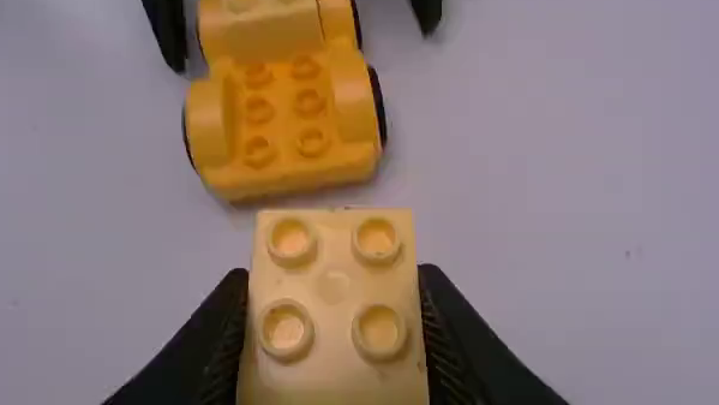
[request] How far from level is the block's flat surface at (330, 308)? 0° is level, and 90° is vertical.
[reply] 6°
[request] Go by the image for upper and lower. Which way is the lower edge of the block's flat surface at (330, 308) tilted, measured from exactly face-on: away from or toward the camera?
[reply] toward the camera
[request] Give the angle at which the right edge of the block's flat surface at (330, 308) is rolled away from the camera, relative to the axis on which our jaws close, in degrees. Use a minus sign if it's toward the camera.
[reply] 0
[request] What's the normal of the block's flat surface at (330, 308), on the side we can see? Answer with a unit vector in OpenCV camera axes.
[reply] [0.02, -0.45, -0.89]
